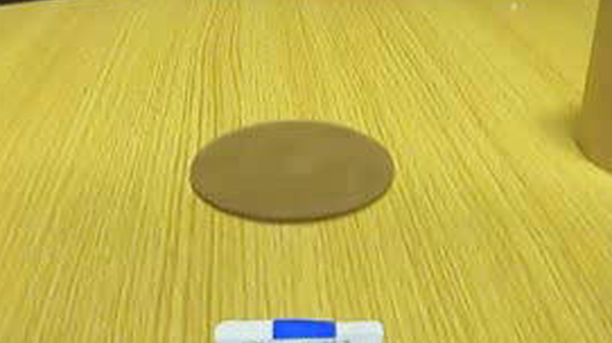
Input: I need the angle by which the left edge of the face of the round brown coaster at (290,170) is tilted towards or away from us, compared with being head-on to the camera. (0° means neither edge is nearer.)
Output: 3 degrees away from us
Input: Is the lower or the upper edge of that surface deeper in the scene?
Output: the upper edge
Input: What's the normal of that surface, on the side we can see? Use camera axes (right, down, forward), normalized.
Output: x=-0.01, y=-0.84, z=-0.54
